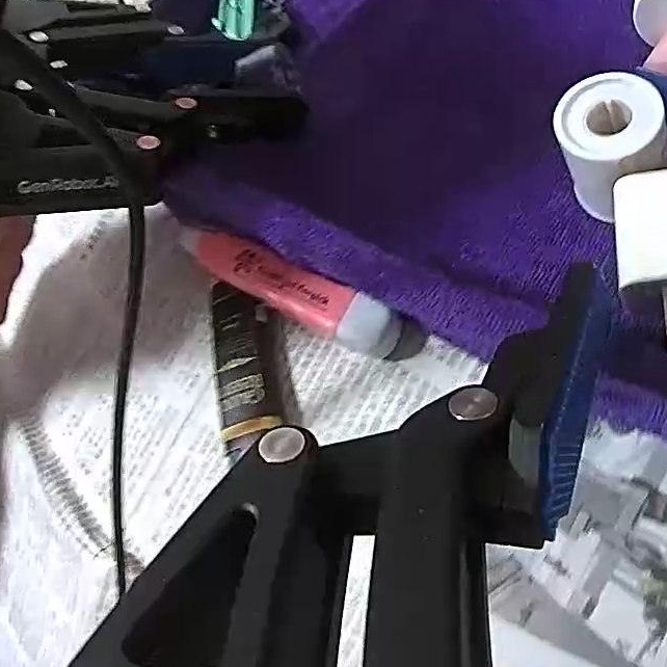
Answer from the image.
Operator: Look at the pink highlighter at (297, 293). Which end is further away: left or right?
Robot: left
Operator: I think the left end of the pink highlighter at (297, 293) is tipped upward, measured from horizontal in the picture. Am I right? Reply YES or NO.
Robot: YES
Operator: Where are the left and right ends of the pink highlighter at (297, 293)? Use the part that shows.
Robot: (182, 230) and (416, 348)
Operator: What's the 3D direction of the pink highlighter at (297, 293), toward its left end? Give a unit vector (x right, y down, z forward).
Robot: (-0.81, -0.35, 0.47)
